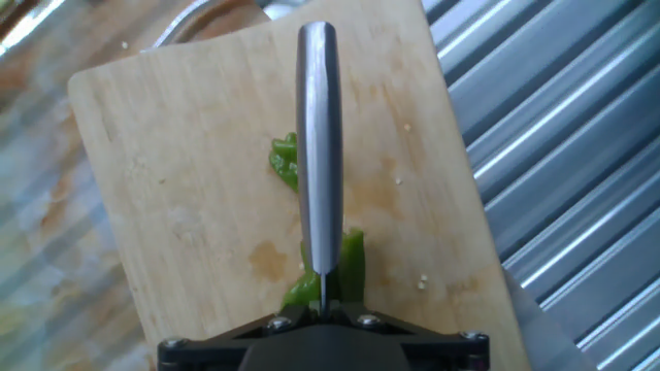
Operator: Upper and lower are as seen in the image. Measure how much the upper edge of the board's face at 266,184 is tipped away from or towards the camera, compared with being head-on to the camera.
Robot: towards by 2°
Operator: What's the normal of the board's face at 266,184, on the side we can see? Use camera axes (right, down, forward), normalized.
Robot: (-0.01, 0.04, -1.00)
